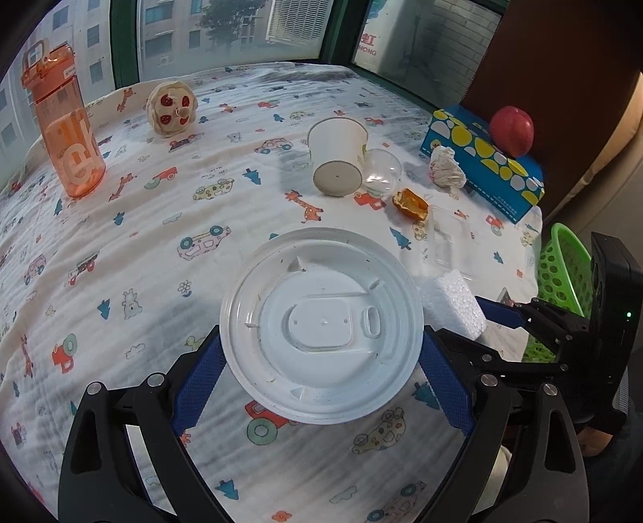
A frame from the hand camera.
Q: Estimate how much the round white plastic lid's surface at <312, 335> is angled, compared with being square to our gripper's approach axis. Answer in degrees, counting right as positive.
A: 2
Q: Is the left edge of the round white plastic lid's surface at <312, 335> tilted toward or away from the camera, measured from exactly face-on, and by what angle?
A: 0 degrees.
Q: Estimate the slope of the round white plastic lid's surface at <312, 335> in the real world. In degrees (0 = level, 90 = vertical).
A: 8 degrees.
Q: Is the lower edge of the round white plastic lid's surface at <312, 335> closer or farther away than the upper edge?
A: Closer.
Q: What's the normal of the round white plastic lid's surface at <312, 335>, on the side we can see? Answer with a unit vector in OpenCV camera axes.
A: x=0.04, y=-0.50, z=-0.87
